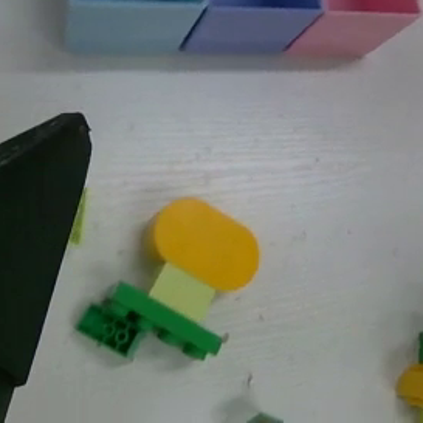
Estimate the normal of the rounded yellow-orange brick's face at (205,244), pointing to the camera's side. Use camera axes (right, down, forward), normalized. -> x=0.27, y=-0.14, z=-0.95
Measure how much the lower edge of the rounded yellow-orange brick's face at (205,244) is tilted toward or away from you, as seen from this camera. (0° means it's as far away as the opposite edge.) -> Toward by 6 degrees.
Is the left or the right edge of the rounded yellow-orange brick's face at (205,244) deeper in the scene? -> Right.
